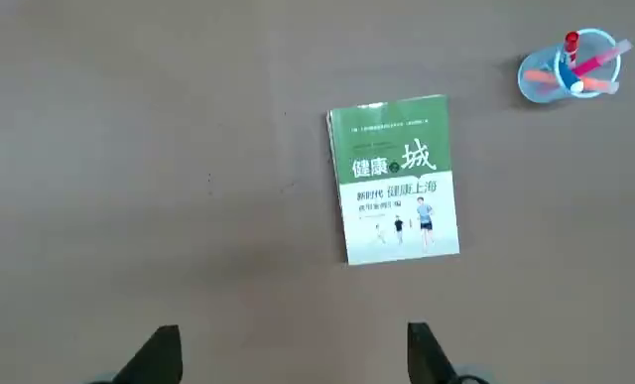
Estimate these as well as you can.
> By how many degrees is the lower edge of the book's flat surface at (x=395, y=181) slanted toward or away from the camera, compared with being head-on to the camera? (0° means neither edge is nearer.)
6 deg away.
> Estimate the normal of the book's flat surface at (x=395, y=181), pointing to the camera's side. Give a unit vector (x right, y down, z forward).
(-0.01, 0.13, -0.99)
